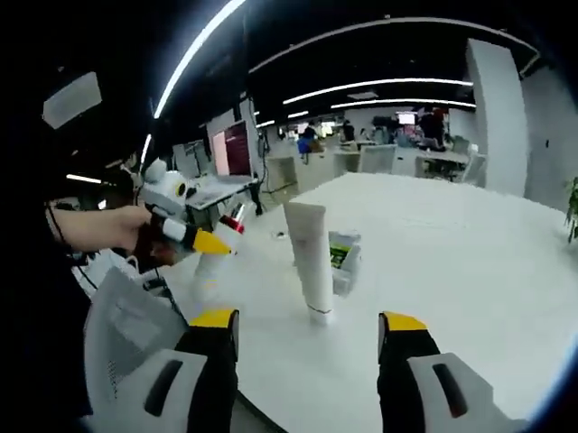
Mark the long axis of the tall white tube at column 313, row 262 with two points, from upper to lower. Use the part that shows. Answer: column 302, row 200 and column 323, row 324
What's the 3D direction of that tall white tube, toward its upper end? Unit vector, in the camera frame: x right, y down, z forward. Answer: (-0.19, -0.93, -0.31)
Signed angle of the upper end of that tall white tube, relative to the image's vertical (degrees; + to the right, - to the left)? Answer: -9
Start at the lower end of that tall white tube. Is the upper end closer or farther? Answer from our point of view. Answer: Closer
